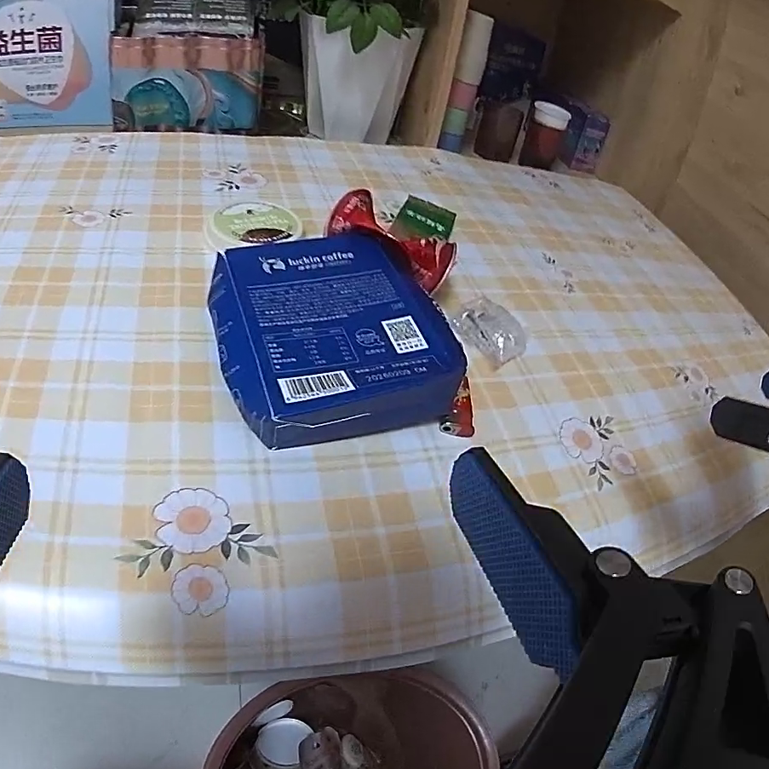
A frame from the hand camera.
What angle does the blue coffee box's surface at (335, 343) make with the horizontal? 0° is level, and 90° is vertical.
4 degrees

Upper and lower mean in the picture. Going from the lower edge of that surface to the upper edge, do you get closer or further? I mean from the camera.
further

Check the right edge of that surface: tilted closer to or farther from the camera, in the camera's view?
farther

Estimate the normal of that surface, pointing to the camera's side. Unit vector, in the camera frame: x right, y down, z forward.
(0.20, -0.65, -0.73)

